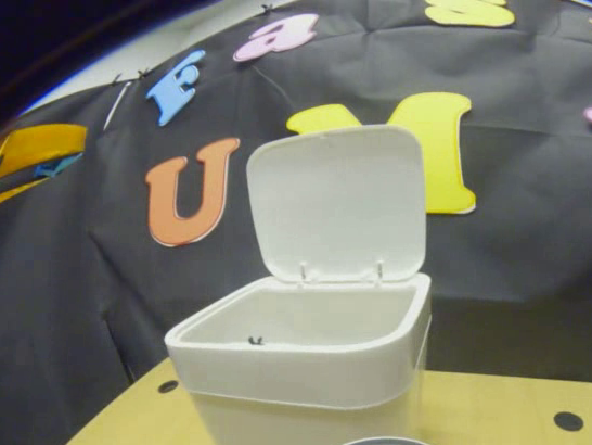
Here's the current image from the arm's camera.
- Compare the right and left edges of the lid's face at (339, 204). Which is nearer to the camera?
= Right.
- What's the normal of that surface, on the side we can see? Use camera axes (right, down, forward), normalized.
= (-0.44, 0.14, -0.89)
